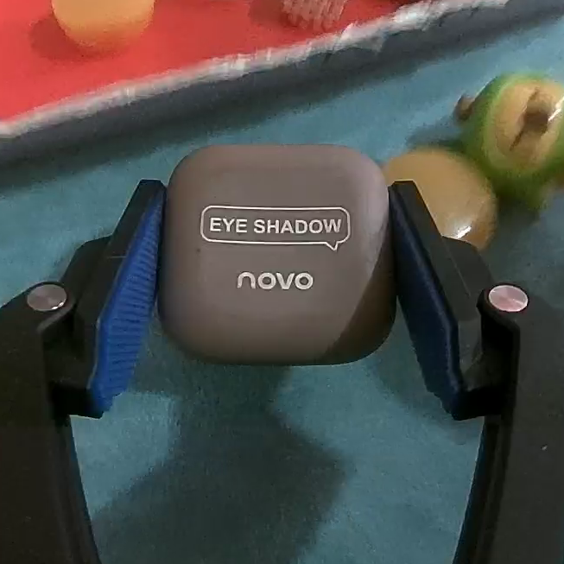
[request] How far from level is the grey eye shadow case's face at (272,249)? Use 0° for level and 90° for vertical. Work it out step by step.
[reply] Normal (right, down, forward): (0.06, -0.21, -0.98)
Up: (0.08, -0.27, -0.96)
Result: 4°.
